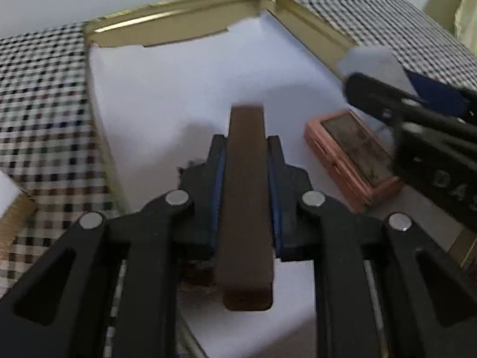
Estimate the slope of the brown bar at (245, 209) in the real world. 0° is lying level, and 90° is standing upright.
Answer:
13 degrees
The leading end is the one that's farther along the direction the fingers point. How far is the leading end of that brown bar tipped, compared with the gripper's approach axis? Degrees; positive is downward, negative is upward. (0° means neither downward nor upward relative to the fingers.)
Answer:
-12
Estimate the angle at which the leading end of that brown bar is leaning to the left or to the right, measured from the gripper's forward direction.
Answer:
to the right by 2 degrees
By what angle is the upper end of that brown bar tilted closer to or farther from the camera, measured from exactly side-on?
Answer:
farther from the camera by 40 degrees
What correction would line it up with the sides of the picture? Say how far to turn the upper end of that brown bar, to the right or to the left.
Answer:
turn it to the left by 2 degrees
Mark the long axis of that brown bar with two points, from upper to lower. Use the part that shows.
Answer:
(249, 106) and (241, 310)
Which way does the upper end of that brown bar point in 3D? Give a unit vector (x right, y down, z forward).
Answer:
x=0.05, y=-0.76, z=0.65
